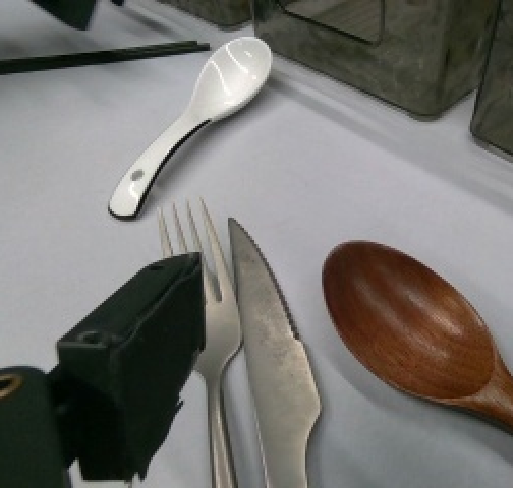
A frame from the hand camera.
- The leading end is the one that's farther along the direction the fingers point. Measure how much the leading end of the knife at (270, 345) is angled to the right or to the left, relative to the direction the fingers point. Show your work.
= Ends: upper (240, 218); lower (304, 487)
Axis, lower to upper (right, down, forward): x=-0.18, y=-0.70, z=0.69
Fingers: x=0.15, y=-0.31, z=0.94
Result: To the left by 19 degrees
